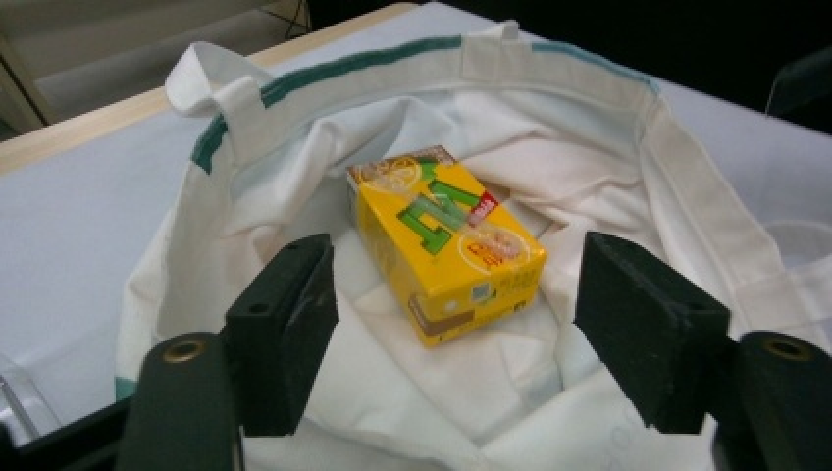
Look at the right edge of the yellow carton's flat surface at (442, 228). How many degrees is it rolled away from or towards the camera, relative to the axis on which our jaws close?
2° away from the camera
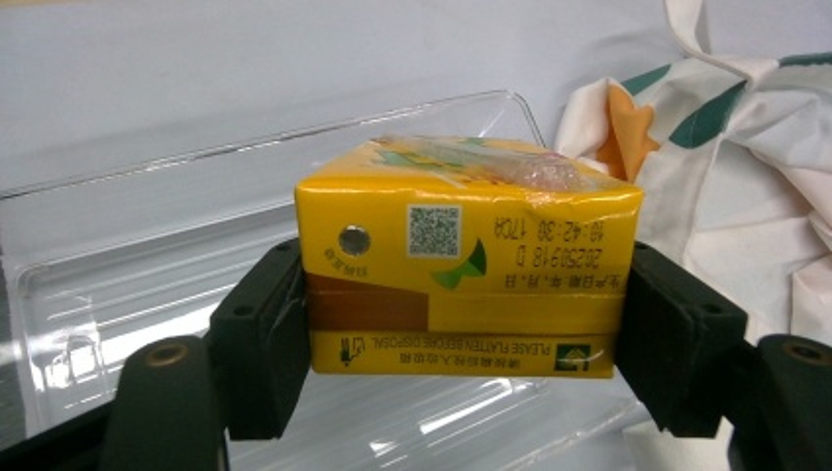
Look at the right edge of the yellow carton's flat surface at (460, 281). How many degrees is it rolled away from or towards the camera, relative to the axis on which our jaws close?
2° towards the camera
